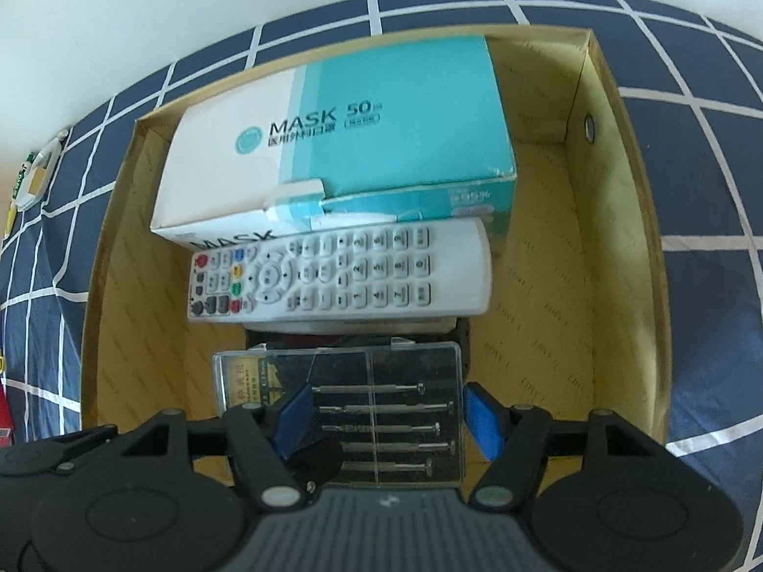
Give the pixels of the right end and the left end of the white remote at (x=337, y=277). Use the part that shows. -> (x=491, y=266) and (x=185, y=292)
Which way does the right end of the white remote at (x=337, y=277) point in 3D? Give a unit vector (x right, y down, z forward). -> (0.96, -0.07, -0.26)
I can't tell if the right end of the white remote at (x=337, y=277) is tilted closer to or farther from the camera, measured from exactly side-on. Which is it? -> Closer to the camera.
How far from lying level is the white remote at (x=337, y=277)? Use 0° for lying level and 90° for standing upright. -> 2°.
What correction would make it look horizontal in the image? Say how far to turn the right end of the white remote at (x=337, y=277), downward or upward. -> Turn it 5° downward.
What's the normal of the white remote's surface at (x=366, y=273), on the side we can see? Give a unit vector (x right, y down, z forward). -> (-0.25, -0.15, -0.96)
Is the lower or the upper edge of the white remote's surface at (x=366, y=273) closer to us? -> The lower edge.
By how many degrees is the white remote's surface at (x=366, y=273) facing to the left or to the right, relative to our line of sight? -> 17° to the left.
